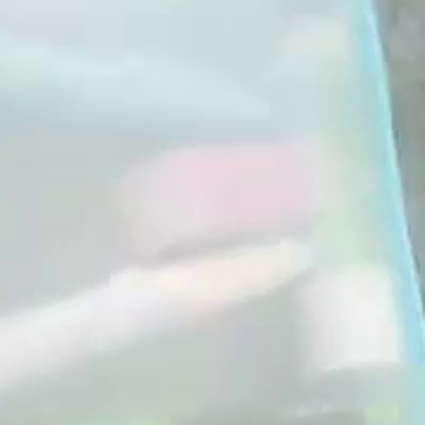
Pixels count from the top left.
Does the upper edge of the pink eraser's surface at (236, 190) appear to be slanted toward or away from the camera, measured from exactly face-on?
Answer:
away from the camera
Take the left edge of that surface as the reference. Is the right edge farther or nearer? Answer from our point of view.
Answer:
farther
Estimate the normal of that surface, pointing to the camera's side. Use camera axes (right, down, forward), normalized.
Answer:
[0.72, -0.30, -0.63]
